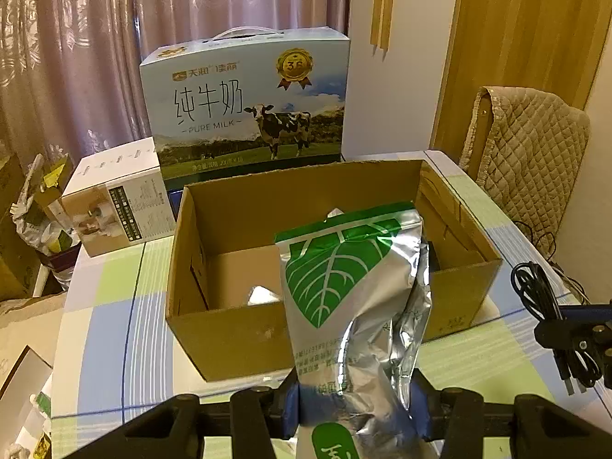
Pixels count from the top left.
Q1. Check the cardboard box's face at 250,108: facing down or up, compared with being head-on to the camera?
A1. down

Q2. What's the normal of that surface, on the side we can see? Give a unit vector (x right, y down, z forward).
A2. (0.19, 0.62, -0.76)

